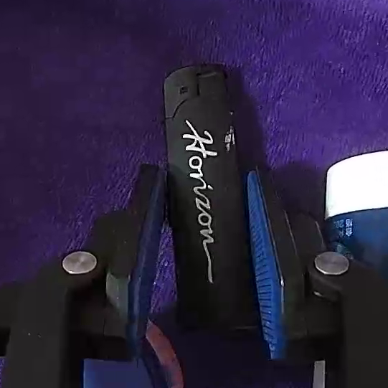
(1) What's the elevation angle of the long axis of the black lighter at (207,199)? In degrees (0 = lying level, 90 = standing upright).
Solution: 0 degrees
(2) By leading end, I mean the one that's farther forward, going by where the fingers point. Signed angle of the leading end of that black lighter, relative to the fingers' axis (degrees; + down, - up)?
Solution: -46
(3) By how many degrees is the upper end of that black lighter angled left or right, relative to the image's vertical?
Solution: 5 degrees left
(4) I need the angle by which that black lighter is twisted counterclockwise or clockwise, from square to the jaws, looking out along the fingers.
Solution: 7 degrees counterclockwise
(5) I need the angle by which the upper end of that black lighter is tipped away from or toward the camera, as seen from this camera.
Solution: 13 degrees away
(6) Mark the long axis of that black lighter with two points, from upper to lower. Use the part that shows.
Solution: (195,65) and (220,331)
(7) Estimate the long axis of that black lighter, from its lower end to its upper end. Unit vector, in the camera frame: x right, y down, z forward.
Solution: x=-0.08, y=-0.97, z=0.22
